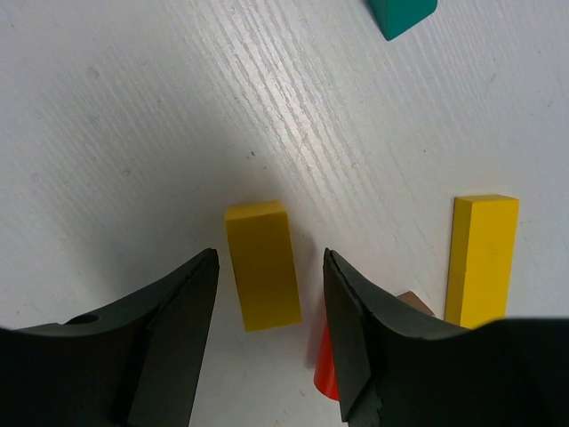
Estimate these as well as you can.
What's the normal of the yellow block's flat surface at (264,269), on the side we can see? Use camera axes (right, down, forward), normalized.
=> x=0.20, y=0.24, z=-0.95
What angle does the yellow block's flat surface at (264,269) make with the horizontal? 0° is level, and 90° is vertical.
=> 4°.
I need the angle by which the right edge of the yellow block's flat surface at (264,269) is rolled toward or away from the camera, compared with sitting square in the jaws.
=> 11° away.
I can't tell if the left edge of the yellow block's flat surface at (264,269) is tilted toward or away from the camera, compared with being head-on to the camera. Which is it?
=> Toward.
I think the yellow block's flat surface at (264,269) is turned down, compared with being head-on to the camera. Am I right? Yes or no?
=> Yes.
